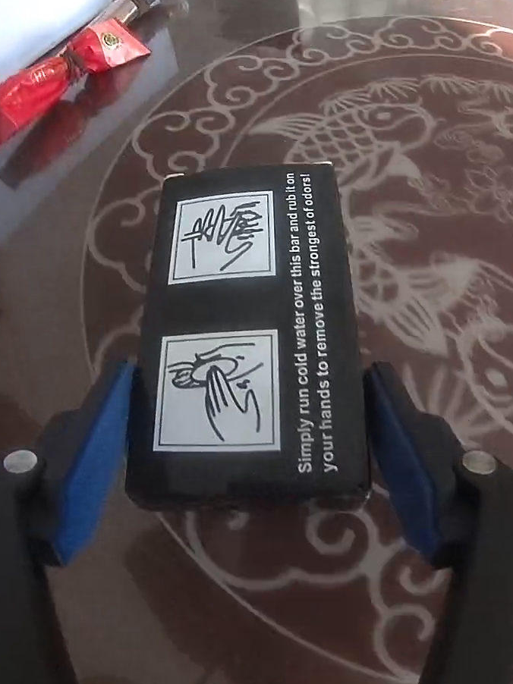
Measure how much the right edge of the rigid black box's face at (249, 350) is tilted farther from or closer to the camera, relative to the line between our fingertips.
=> 9 deg closer to the camera
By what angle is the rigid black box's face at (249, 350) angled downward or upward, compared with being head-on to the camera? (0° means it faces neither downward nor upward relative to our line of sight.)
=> 23 deg upward
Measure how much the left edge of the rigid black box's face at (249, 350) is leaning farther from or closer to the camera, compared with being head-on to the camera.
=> 9 deg farther from the camera
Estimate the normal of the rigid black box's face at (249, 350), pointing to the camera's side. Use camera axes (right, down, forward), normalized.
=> [-0.13, -0.41, -0.90]
